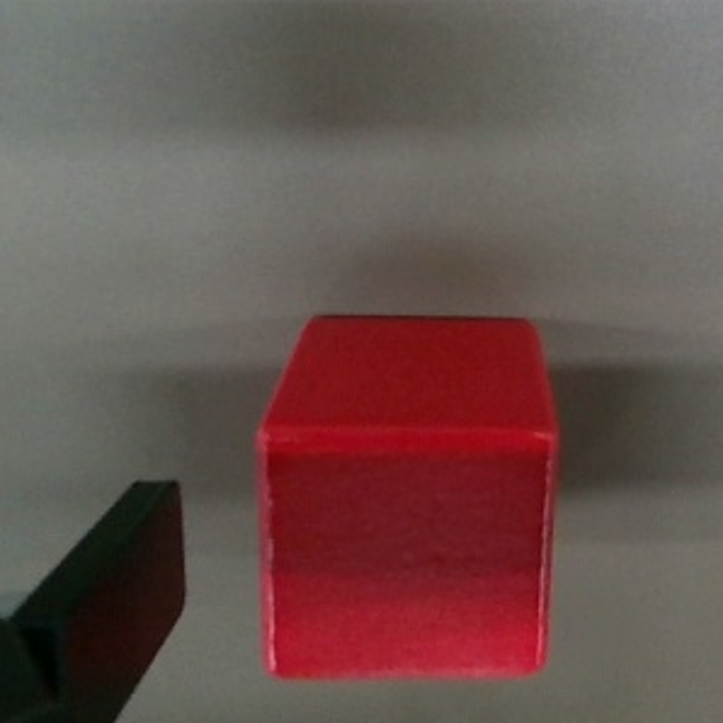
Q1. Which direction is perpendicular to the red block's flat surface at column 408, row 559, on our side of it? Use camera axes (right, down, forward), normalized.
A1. x=-0.11, y=0.43, z=-0.90

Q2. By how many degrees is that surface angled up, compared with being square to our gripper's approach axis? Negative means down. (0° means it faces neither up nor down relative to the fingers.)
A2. -8

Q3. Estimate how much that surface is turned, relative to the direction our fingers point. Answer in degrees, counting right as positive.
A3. 3

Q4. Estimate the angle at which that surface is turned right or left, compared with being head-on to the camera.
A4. 4 deg left

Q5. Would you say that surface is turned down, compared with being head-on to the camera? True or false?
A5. true

